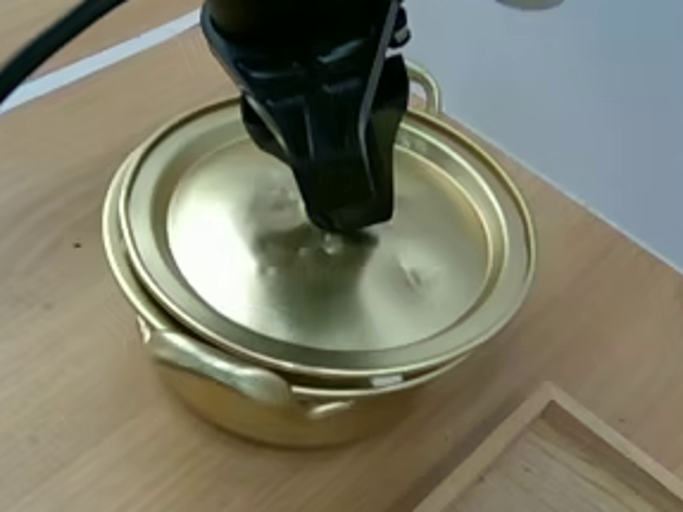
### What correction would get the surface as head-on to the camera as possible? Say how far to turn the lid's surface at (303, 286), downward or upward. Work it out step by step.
Normal (right, down, forward): [0.19, -0.71, -0.68]
Result: Turn it 44 deg downward.

